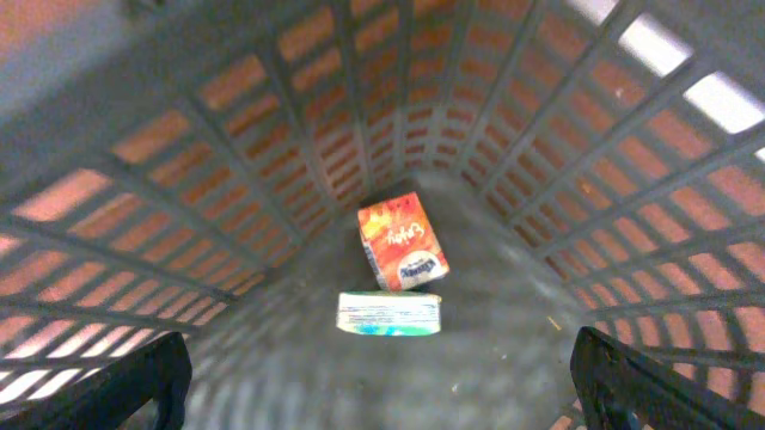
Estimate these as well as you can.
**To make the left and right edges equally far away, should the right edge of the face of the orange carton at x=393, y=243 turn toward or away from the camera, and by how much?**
turn it toward the camera by 7°

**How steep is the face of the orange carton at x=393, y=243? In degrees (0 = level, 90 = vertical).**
13°

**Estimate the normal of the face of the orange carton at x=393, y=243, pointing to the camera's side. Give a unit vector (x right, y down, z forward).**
[0.09, -0.06, -0.99]

